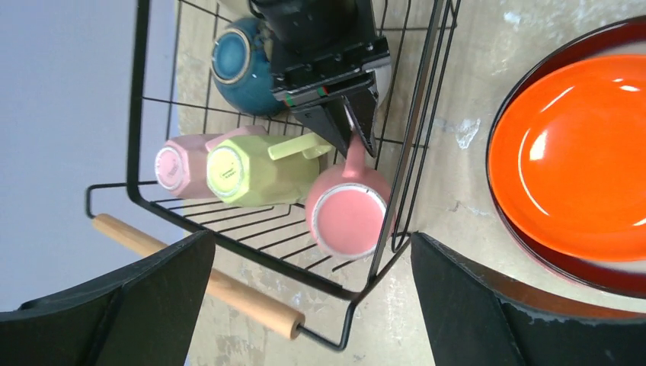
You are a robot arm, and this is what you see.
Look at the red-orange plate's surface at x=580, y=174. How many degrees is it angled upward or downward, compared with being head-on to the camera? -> upward by 1°
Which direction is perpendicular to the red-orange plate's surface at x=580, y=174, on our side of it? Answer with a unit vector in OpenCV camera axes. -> (-0.51, 0.00, -0.86)
